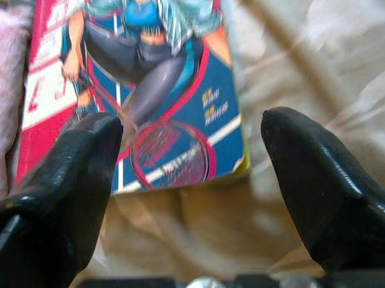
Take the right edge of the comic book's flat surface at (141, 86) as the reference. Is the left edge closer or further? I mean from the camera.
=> further
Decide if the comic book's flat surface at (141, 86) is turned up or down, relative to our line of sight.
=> up
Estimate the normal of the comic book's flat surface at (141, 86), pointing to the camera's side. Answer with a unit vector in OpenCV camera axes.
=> [-0.26, -0.26, -0.93]
